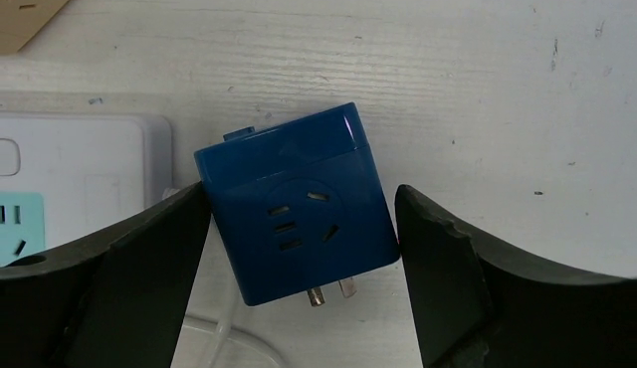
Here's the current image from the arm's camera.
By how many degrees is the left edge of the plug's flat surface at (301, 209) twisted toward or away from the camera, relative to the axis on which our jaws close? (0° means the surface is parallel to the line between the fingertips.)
2 degrees toward
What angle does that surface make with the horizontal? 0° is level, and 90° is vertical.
0 degrees
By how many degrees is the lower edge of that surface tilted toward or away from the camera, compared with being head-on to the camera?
14 degrees away
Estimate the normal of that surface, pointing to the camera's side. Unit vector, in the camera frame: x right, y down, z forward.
x=0.03, y=0.18, z=-0.98
